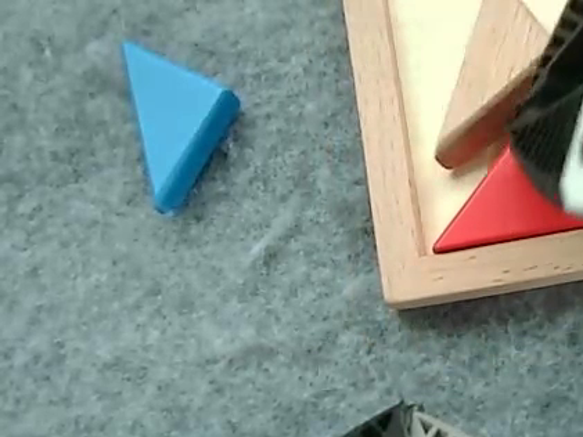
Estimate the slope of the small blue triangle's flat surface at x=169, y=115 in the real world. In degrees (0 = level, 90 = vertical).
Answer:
2 deg
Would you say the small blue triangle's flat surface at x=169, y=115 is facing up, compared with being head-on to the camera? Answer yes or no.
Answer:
Yes
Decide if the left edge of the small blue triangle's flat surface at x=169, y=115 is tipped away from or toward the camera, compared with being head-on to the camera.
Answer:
Away
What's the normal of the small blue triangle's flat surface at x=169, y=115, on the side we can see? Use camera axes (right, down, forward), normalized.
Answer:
[-0.34, -0.31, -0.89]
